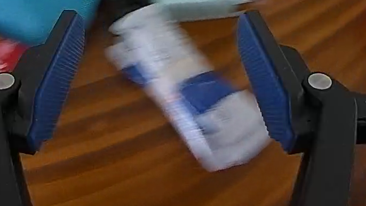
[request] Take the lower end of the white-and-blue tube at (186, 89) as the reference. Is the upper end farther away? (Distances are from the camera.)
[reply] Yes.
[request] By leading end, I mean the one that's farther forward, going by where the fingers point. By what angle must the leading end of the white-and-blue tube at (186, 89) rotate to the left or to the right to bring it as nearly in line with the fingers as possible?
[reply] Turn it 38 degrees right.
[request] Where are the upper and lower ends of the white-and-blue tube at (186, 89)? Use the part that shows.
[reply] (123, 14) and (251, 160)
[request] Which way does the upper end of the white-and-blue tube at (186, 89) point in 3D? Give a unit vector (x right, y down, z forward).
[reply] [-0.62, -0.75, 0.21]
